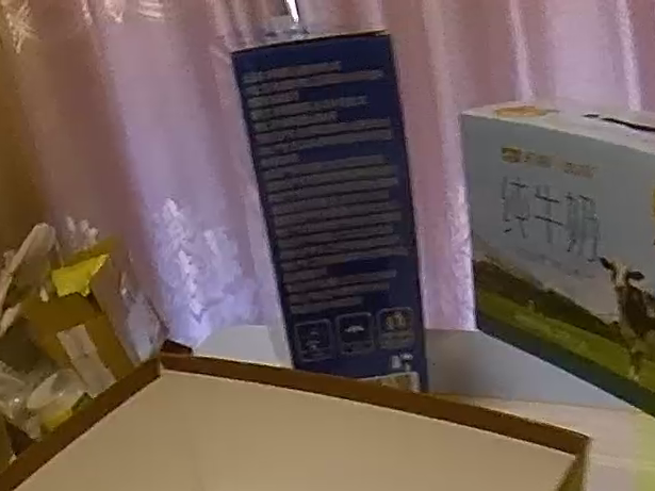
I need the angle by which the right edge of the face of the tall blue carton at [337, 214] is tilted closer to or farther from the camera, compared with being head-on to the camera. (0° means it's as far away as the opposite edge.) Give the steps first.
Normal (right, down, forward): x=0.17, y=0.30, z=-0.94
Result: 11° farther
